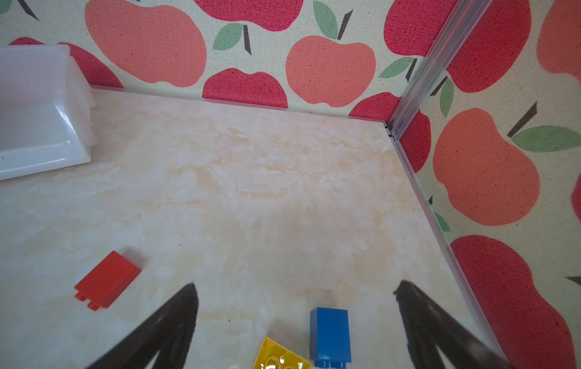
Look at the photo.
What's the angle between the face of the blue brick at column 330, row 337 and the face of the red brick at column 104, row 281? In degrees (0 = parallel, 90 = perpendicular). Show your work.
Normal (right, down, forward): (0.14, -0.58, -0.80)
Other normal: (0.13, -0.57, -0.81)
Result: 1°
